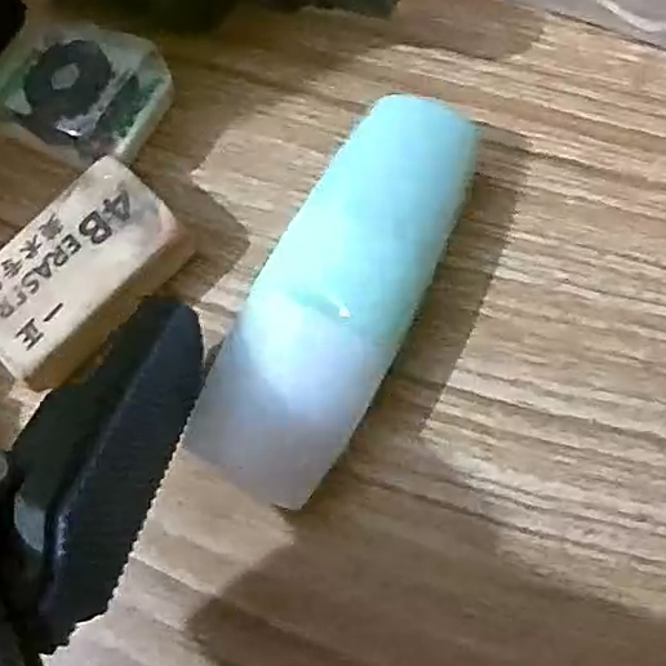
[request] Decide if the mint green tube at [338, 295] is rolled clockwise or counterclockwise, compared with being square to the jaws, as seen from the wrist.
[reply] clockwise
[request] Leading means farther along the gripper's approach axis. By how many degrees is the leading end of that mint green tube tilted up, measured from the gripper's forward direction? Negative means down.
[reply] 40
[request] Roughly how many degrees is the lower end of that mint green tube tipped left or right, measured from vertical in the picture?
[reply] left by 28°
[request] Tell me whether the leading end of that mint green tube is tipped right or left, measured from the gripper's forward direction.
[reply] right
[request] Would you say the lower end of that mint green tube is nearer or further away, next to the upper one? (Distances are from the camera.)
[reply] nearer
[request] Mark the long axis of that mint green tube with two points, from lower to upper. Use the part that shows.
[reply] [237, 486] and [439, 102]
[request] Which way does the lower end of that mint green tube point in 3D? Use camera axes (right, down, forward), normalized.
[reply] x=-0.45, y=0.86, z=-0.24
